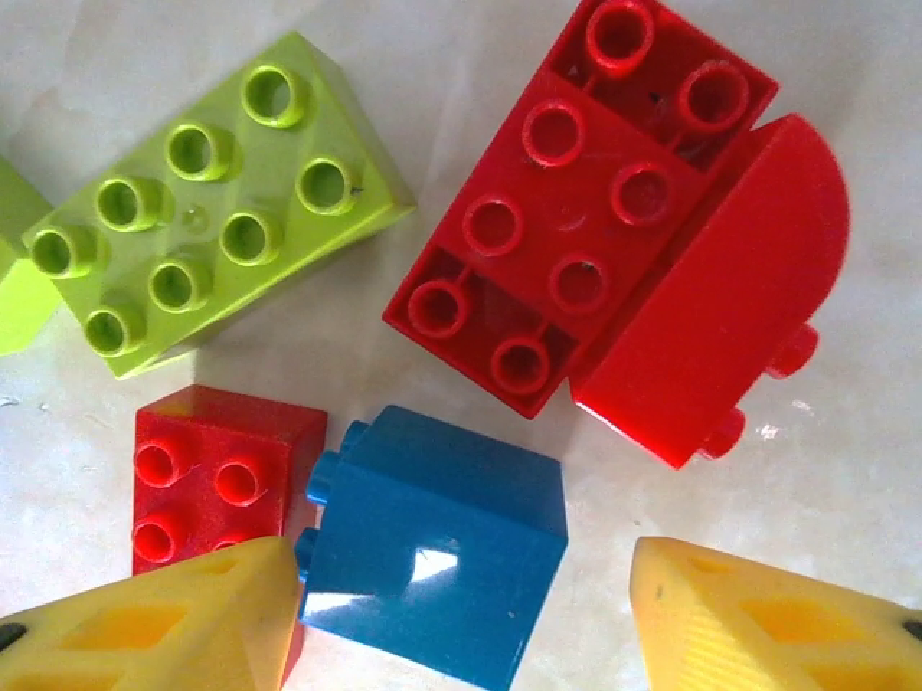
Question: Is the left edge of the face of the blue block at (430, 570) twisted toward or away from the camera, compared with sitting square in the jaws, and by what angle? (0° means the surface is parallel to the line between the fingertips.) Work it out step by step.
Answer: Normal (right, down, forward): [-0.11, 0.16, -0.98]
Line between the fingertips: [1.00, 0.00, 0.00]
Result: 6 degrees away from the camera

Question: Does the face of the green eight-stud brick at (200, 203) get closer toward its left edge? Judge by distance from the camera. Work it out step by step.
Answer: Normal (right, down, forward): [-0.13, 0.19, -0.97]
Result: no

